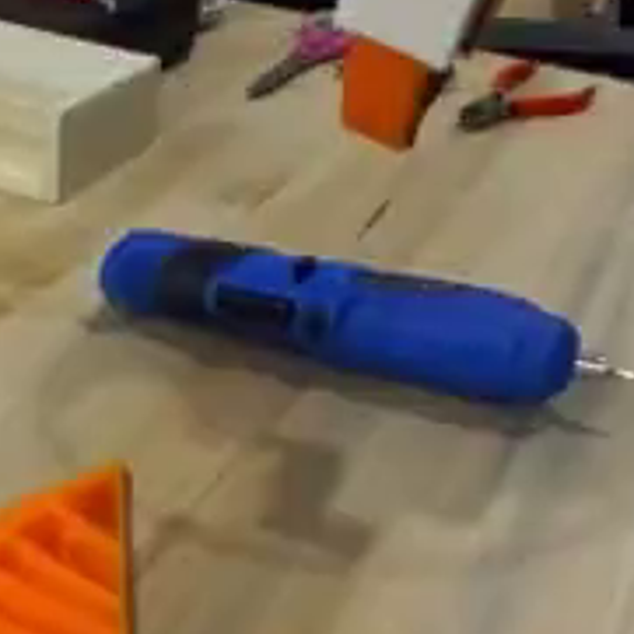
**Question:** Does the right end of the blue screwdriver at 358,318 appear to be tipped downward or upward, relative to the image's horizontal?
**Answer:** Downward.

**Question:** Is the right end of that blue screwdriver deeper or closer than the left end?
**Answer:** Closer.

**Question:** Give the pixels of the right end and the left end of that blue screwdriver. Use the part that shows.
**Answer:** 631,379 and 103,260

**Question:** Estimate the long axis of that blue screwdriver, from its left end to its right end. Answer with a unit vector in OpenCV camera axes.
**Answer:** (0.95, 0.22, -0.20)

